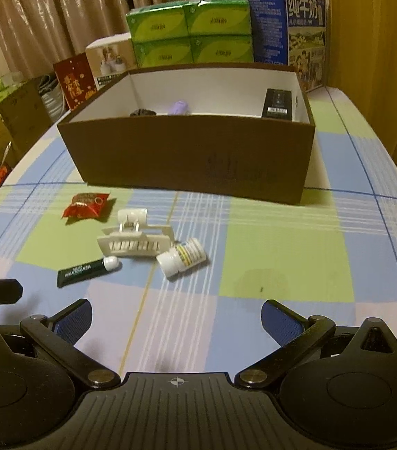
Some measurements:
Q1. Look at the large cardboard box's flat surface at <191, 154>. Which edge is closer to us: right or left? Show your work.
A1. Normal (right, down, forward): (-0.25, 0.76, -0.60)
Result: the right edge

